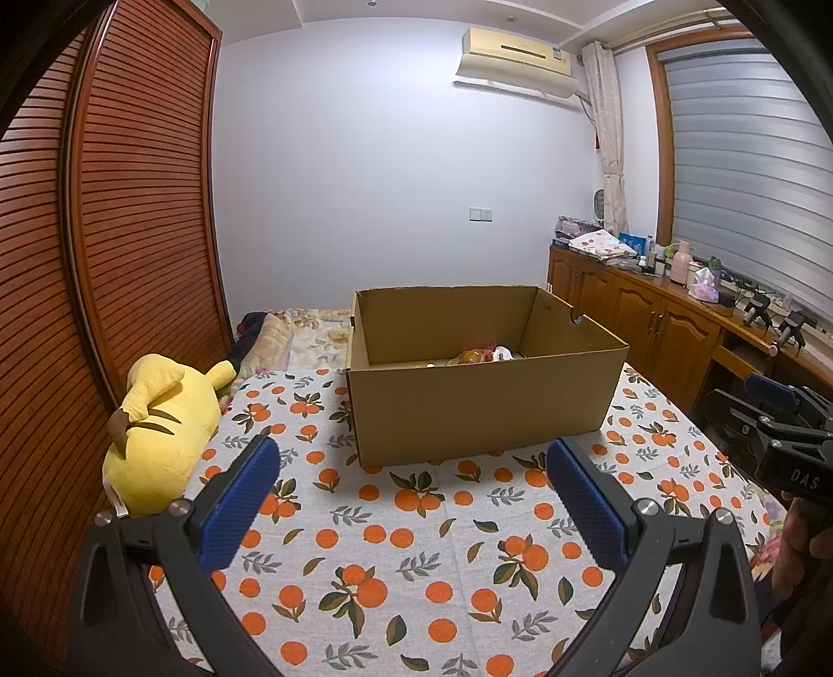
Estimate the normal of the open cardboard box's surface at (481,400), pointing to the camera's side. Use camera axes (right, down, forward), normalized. [0.15, 0.46, -0.87]
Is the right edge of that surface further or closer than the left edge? Further
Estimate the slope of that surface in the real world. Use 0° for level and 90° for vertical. 88°
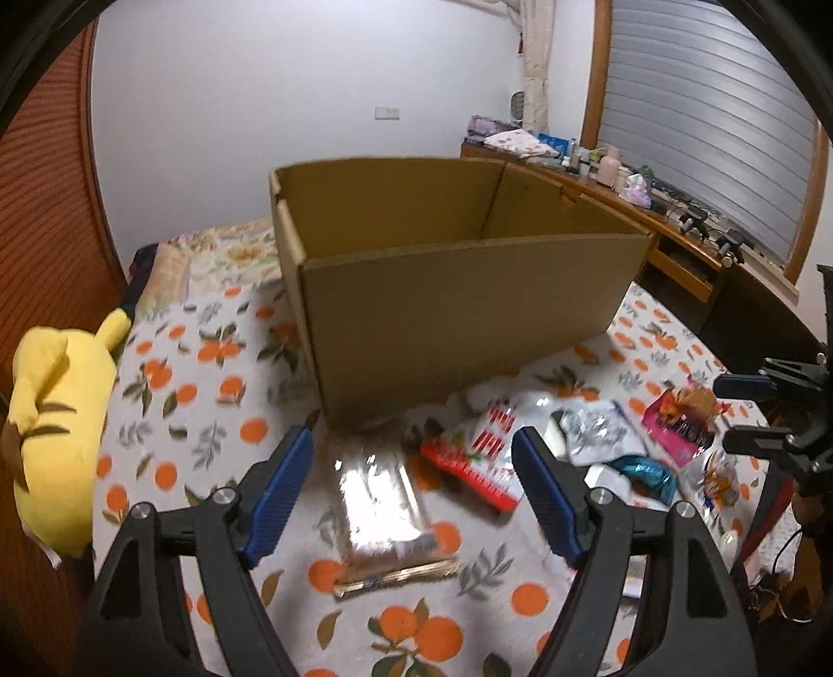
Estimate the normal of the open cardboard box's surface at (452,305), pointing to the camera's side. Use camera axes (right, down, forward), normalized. [0.44, 0.65, -0.62]
